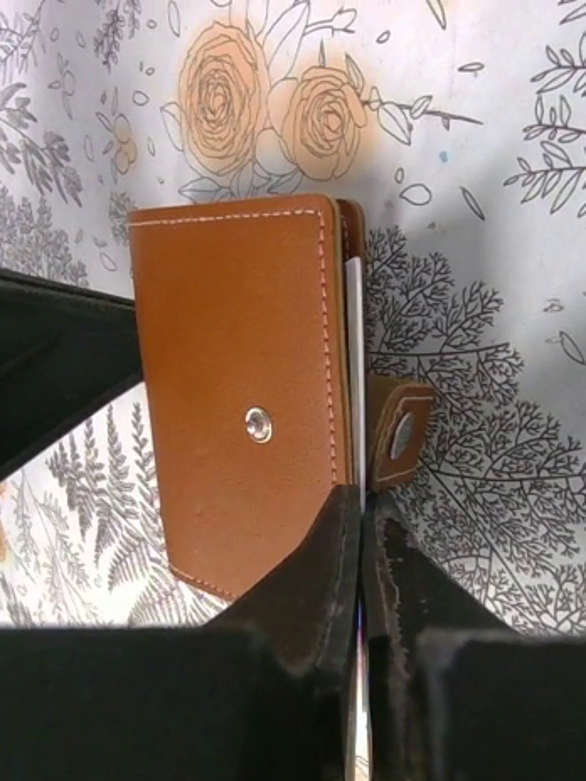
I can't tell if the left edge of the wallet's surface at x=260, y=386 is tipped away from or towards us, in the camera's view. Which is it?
away
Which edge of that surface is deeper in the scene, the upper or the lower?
lower
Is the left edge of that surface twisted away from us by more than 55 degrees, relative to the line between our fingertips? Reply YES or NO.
NO
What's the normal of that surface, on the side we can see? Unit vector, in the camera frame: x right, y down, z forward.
[-0.68, 0.17, -0.71]
